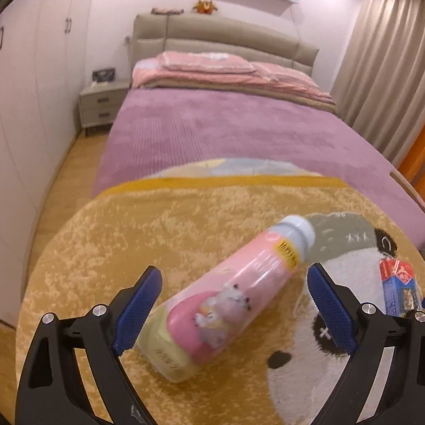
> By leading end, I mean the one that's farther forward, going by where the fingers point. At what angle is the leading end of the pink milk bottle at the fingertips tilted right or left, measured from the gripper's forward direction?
45° right
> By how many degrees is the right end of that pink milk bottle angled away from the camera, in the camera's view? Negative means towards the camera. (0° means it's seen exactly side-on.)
30
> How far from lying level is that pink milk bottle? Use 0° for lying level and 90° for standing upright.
3°
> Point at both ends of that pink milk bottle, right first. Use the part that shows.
column 310, row 222 and column 148, row 361
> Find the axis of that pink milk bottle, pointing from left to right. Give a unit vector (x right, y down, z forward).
[0.75, -0.41, 0.52]
